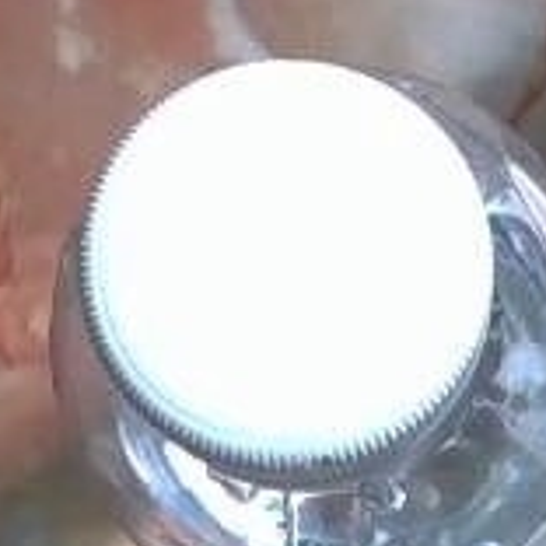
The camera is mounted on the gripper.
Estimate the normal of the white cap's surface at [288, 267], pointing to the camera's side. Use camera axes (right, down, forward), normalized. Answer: x=-0.16, y=-0.24, z=-0.96
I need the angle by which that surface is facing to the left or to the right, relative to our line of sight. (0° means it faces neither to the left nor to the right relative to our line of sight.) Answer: to the left by 9 degrees
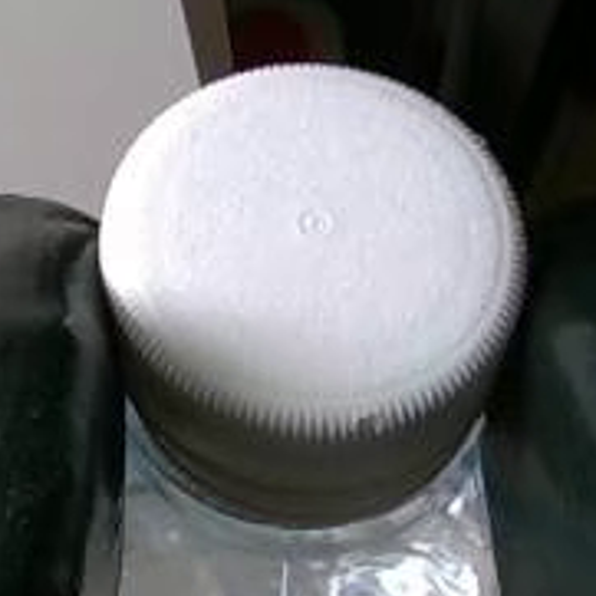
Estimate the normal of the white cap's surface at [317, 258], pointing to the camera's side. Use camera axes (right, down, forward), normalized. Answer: x=0.03, y=-0.49, z=-0.87
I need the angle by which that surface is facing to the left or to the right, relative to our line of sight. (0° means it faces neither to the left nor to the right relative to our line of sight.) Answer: to the right by 3 degrees
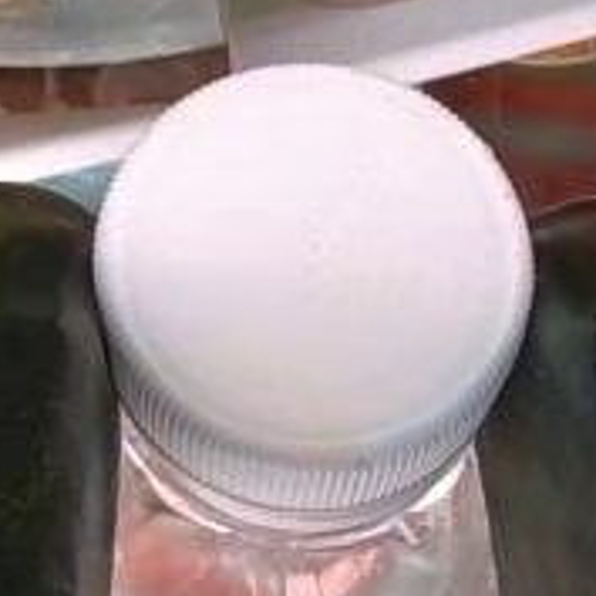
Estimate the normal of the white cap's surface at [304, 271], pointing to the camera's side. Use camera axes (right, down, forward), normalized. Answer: x=0.06, y=-0.36, z=-0.93
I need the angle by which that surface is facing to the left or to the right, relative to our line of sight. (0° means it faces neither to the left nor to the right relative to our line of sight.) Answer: to the right by 4 degrees
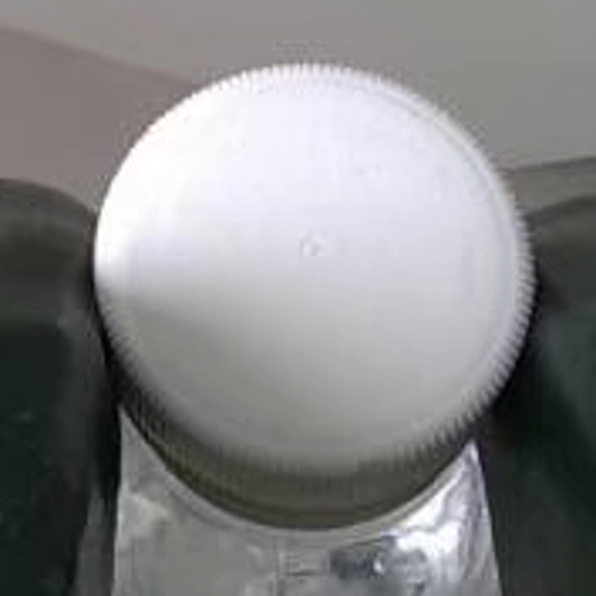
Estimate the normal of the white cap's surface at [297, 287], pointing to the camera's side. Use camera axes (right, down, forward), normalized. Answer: x=-0.02, y=-0.24, z=-0.97
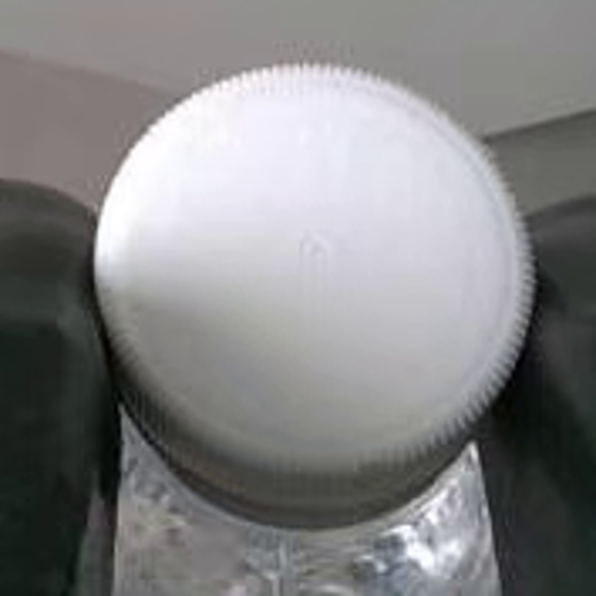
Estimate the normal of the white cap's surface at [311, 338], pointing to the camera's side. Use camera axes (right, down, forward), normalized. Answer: x=0.00, y=0.09, z=-1.00
